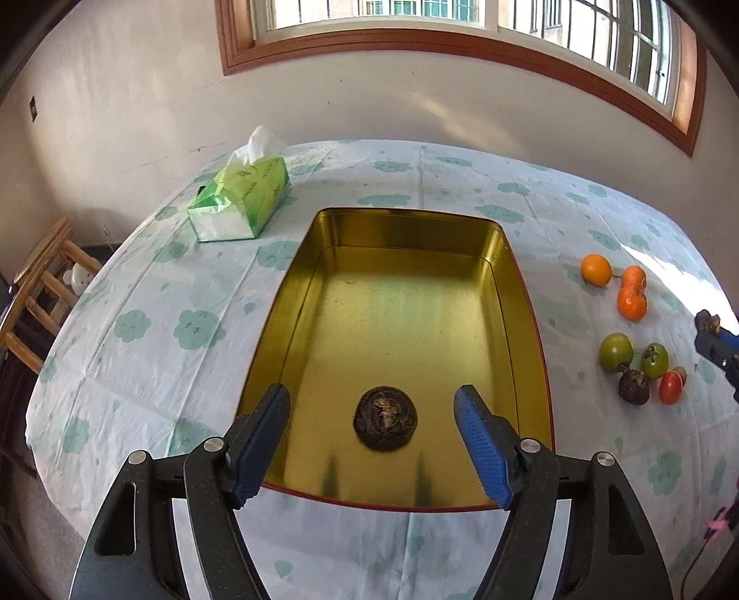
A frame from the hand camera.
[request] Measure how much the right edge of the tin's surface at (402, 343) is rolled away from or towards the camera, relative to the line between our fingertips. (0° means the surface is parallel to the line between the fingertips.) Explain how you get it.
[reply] Normal (right, down, forward): (-0.02, -0.64, -0.77)
Line between the fingertips: (1.00, 0.01, 0.01)
Result: towards by 2°
